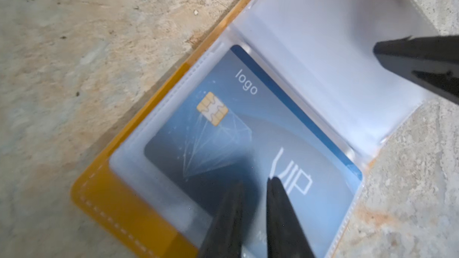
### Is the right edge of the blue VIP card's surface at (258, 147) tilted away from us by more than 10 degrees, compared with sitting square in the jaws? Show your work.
Normal (right, down, forward): (0.24, 0.10, -0.96)
Line between the fingertips: (1.00, 0.01, -0.08)
Result: yes

